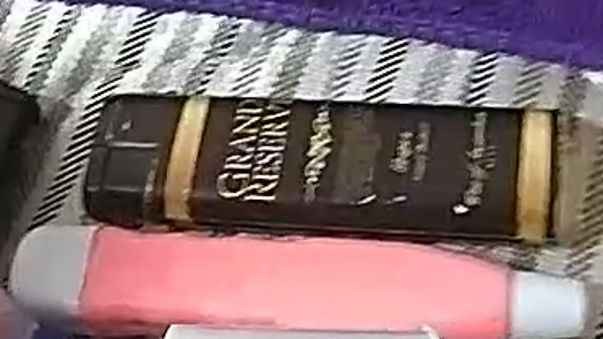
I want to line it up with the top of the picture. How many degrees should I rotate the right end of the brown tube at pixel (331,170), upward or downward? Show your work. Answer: Ends: right (576,182); left (85,157)
Result: turn it up by 3°
